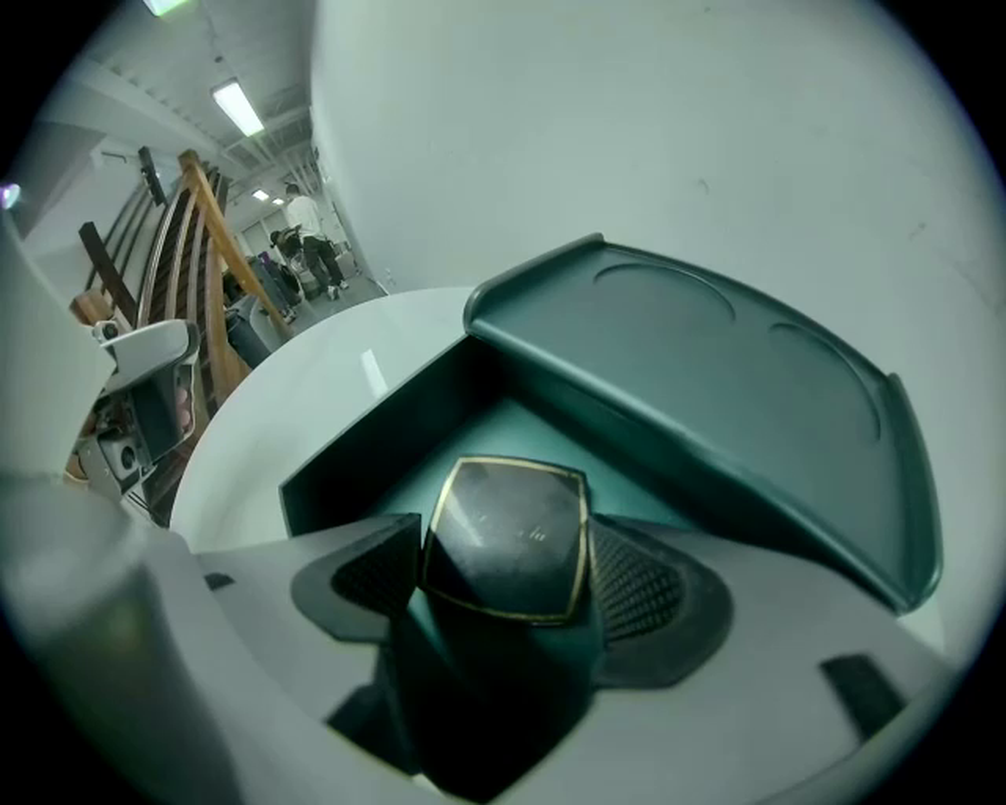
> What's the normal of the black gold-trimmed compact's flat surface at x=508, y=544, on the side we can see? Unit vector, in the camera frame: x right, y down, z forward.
[-0.13, -0.54, -0.83]
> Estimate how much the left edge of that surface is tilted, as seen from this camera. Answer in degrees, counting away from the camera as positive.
6
